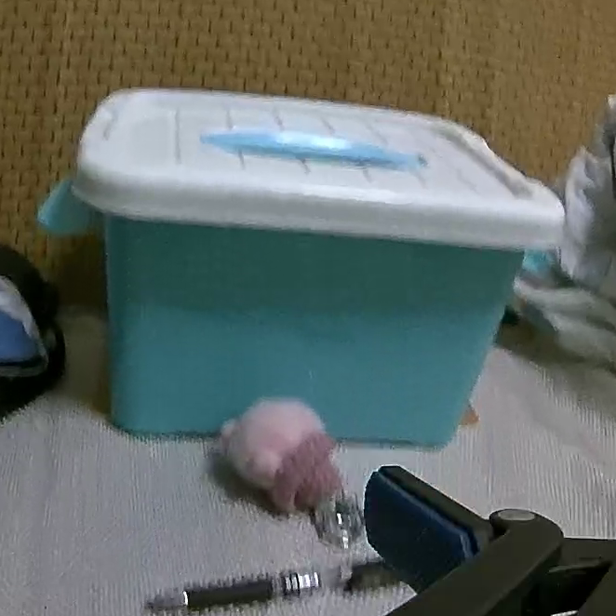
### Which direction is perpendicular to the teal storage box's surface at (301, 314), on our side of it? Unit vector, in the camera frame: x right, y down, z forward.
(0.15, 0.51, -0.85)

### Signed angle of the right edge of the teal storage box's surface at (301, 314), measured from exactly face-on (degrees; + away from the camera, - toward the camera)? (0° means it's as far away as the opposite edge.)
10

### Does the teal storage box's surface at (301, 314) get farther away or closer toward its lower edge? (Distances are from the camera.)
farther away

